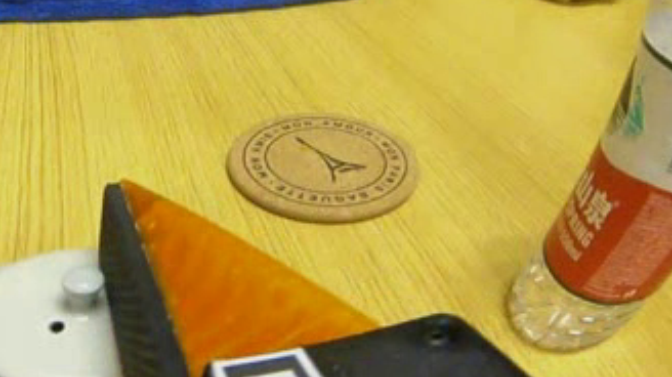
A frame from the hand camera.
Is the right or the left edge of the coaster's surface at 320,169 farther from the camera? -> The right edge
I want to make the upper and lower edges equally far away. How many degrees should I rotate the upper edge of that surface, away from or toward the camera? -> Turn it toward the camera by 52 deg
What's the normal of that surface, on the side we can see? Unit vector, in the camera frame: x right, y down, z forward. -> [0.15, -0.76, -0.63]
